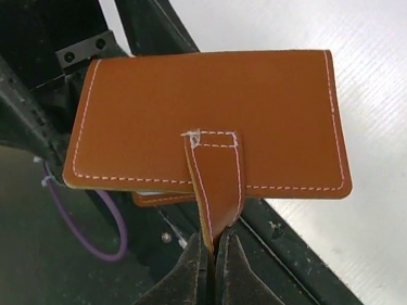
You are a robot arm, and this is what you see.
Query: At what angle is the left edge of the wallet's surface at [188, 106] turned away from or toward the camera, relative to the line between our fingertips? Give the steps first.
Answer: Normal (right, down, forward): (-0.01, -0.58, -0.82)
Line between the fingertips: (1.00, -0.01, -0.07)
Result: 3° toward the camera
